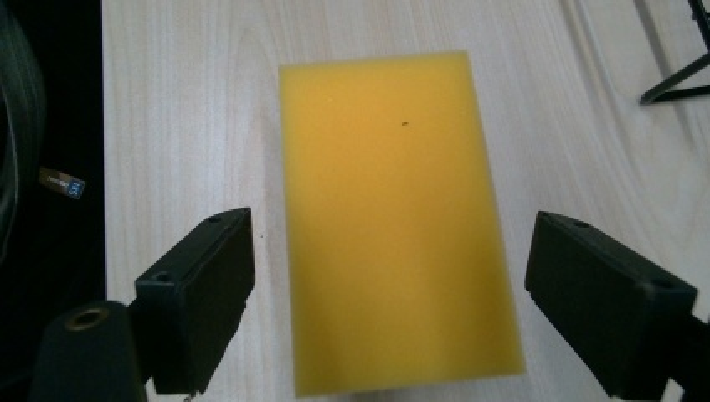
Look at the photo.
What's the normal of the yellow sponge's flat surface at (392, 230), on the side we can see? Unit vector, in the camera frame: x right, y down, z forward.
(0.00, -0.21, -0.98)
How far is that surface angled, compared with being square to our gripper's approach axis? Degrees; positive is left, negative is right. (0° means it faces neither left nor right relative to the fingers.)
1
